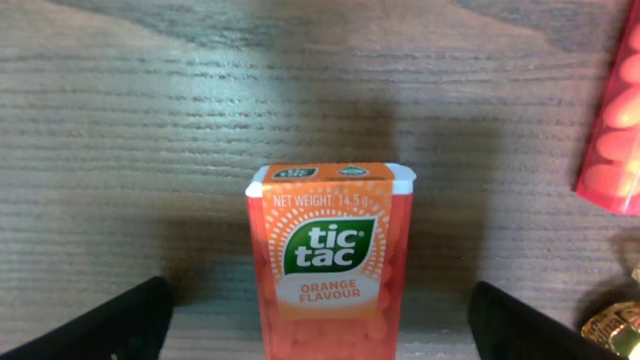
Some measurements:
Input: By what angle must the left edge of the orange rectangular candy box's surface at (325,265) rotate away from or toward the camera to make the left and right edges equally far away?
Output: turn it 3 degrees away from the camera
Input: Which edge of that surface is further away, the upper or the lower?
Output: the lower edge
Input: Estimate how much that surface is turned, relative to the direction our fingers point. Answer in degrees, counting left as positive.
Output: -5
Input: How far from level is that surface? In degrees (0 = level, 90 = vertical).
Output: 2 degrees
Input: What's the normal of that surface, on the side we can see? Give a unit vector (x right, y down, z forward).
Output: x=0.04, y=0.32, z=-0.95
